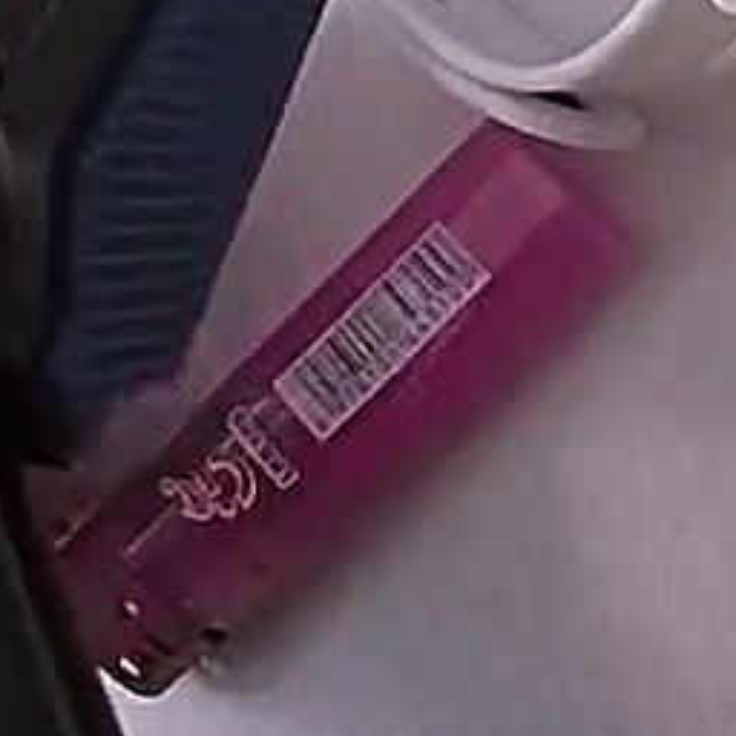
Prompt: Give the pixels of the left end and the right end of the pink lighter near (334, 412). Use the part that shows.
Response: (74, 642) and (587, 167)

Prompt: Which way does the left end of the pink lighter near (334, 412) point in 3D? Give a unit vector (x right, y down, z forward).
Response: [-0.67, 0.67, 0.31]

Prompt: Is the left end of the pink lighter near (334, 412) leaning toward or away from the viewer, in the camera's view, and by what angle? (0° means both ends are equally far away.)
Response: away by 21°

